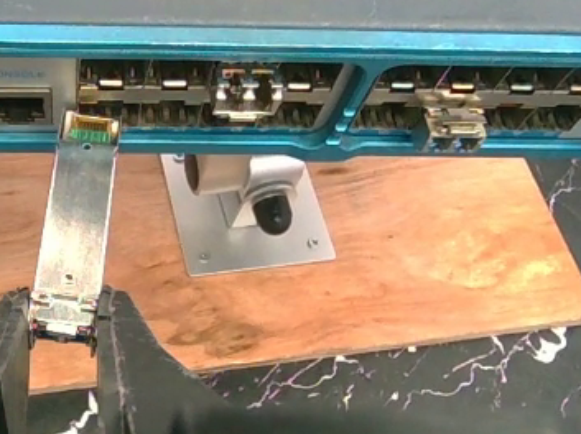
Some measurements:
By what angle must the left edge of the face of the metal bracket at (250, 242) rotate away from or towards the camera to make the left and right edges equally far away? turn it away from the camera by 17 degrees
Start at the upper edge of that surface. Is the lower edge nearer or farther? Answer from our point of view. nearer
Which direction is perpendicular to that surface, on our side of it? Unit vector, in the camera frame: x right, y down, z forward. (0.30, -0.46, -0.84)
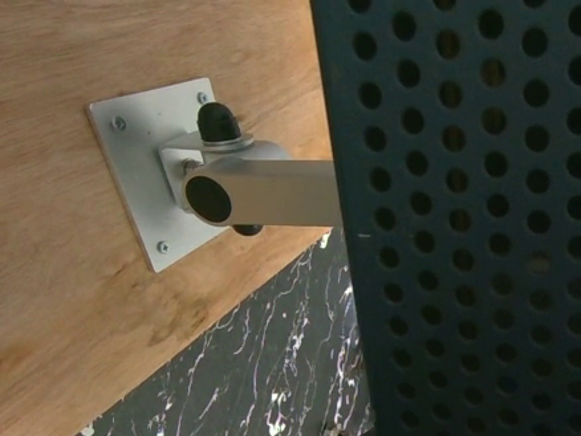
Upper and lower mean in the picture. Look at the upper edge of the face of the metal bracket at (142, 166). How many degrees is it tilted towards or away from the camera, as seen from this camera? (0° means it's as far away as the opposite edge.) away from the camera by 4 degrees
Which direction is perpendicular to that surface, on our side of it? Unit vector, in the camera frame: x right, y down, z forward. (0.86, -0.01, -0.51)
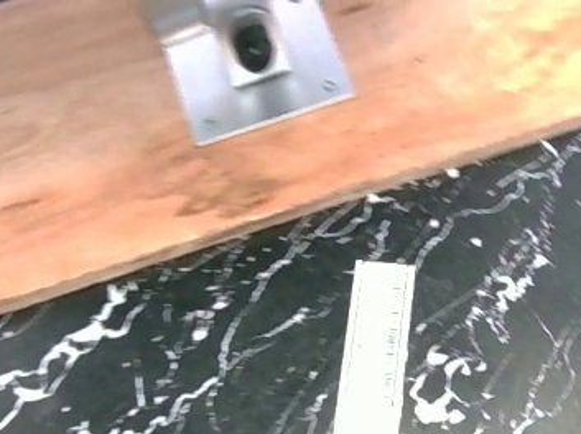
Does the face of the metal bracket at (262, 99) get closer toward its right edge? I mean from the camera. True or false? true
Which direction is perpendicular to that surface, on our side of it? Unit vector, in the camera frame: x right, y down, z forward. (-0.20, -0.53, -0.83)
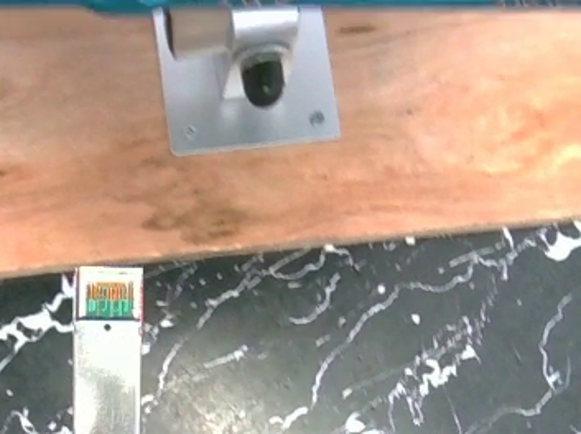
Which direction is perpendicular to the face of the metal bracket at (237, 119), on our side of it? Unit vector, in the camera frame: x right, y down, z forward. (0.19, -0.30, -0.94)
